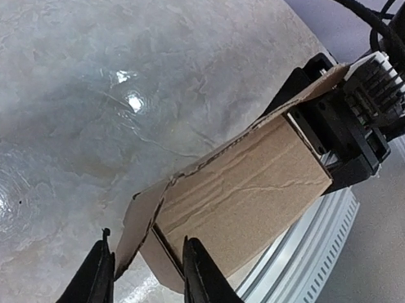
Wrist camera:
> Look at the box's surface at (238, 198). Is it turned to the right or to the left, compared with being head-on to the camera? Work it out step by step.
Normal (right, down, forward): (0.24, -0.41, -0.88)
Result: Right.
